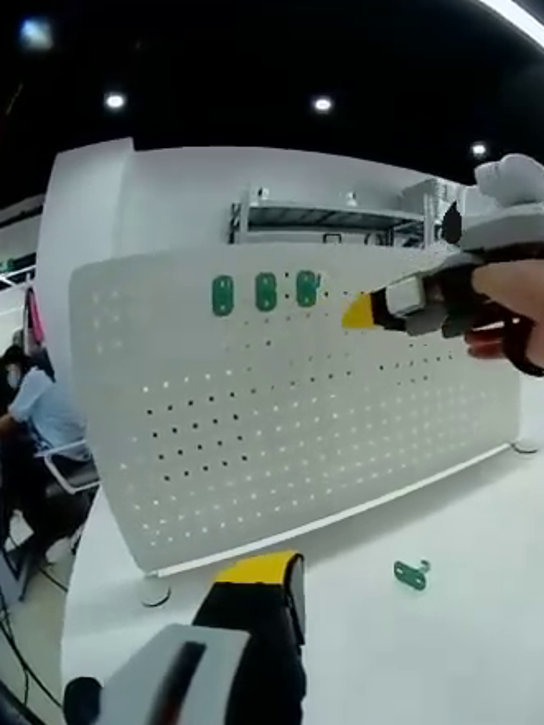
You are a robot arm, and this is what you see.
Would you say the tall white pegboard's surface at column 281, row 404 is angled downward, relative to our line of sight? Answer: Yep.
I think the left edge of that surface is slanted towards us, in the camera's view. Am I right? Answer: Yep.
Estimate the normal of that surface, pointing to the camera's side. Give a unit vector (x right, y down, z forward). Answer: (0.24, 0.09, -0.97)
